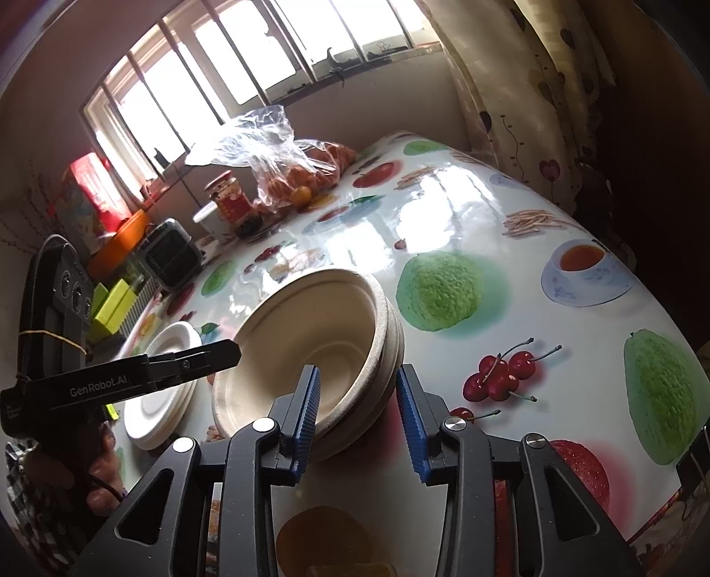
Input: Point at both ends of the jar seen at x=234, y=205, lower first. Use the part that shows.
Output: x=253, y=233 and x=216, y=177
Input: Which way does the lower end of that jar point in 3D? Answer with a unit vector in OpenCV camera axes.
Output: x=0.37, y=0.69, z=0.62
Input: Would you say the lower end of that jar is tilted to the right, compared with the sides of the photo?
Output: Yes
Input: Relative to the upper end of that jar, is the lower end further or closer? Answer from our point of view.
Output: Further
